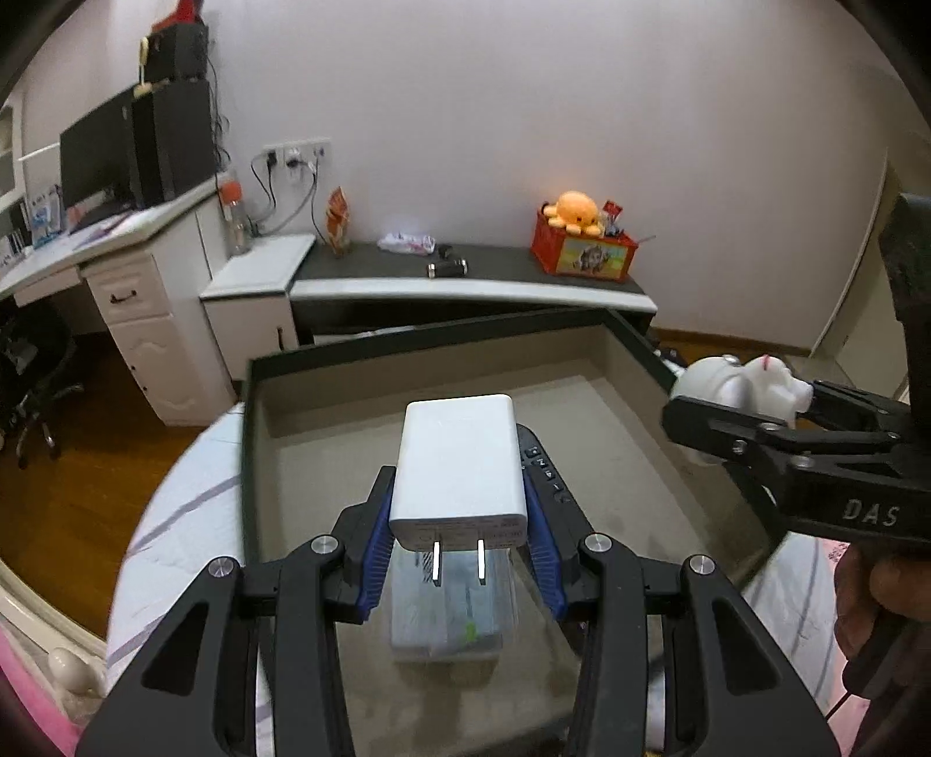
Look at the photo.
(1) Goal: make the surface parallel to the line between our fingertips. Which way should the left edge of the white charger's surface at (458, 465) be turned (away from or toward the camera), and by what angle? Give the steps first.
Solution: Normal (right, down, forward): x=-0.05, y=-0.81, z=-0.58
Line between the fingertips: x=1.00, y=0.01, z=0.04
Result: Turn it 4° toward the camera
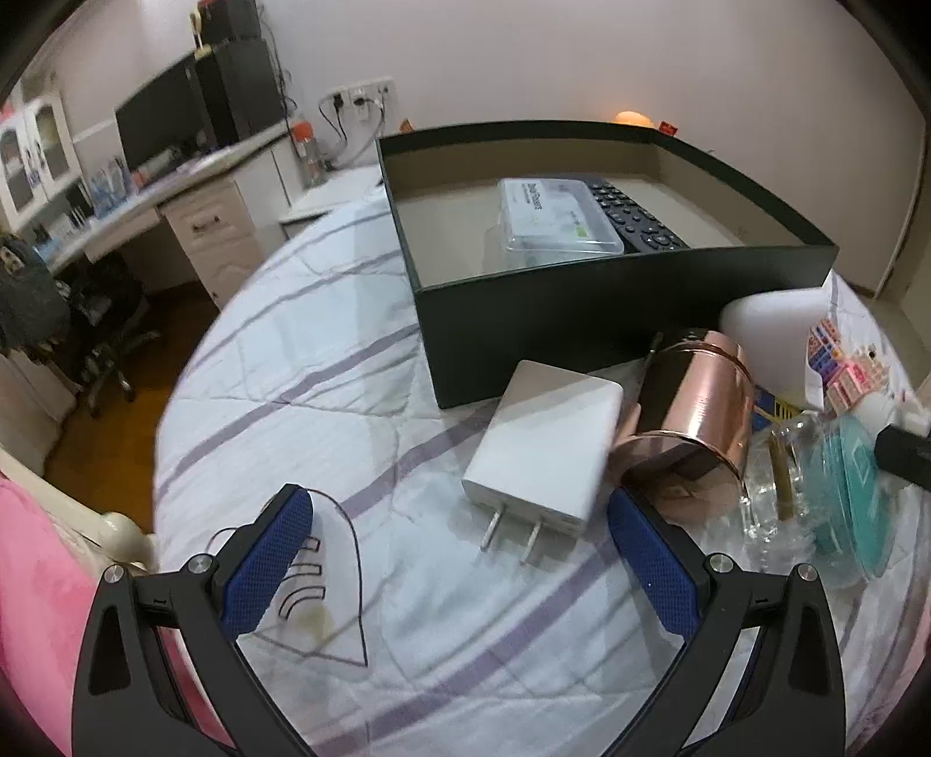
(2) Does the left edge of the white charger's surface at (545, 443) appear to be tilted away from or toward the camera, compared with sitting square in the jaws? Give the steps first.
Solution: Normal (right, down, forward): x=-0.14, y=-0.62, z=-0.77
Line between the fingertips: x=1.00, y=0.01, z=0.04
Result: Away
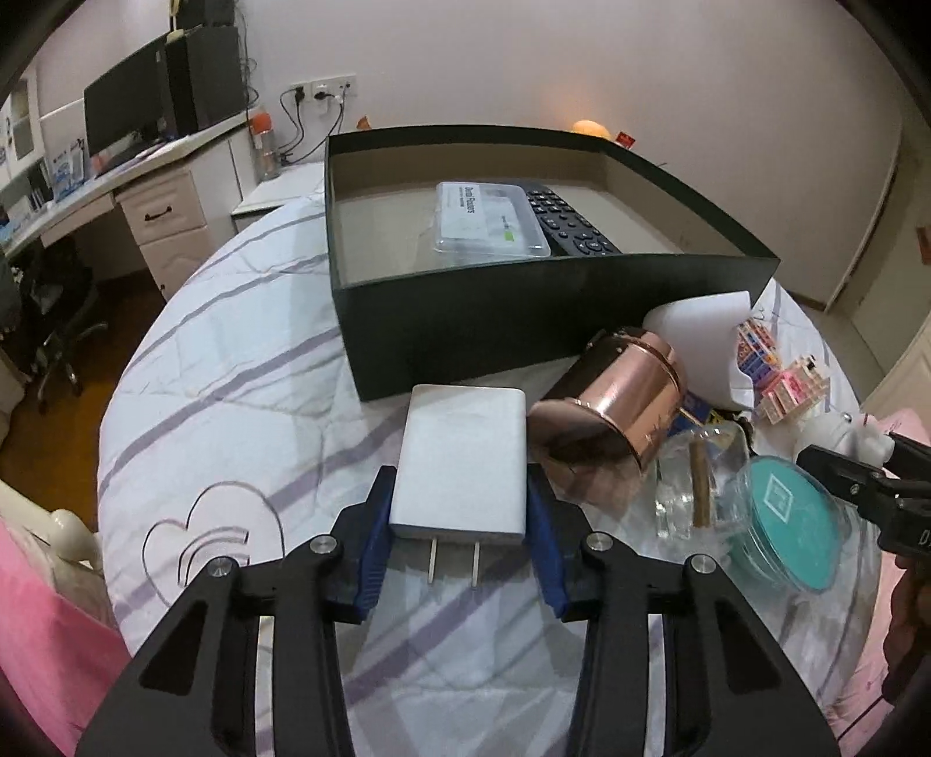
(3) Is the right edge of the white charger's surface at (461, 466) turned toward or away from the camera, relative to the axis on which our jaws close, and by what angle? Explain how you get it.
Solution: Normal (right, down, forward): x=-0.01, y=-0.64, z=-0.77
Line between the fingertips: x=1.00, y=0.01, z=0.04
Result: 2° toward
